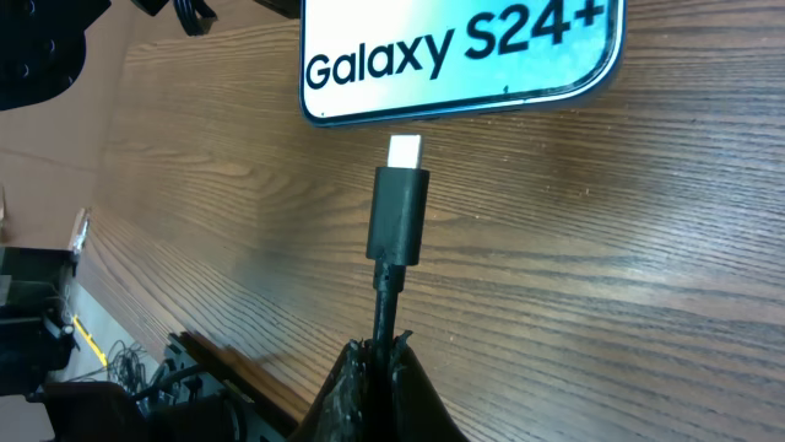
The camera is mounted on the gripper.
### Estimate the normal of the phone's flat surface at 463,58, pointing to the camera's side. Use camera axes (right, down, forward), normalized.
[-0.54, 0.04, -0.84]

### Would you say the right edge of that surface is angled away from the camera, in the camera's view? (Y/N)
N

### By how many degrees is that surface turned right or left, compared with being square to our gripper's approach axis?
Left by 35°.

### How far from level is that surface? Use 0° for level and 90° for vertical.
10°.

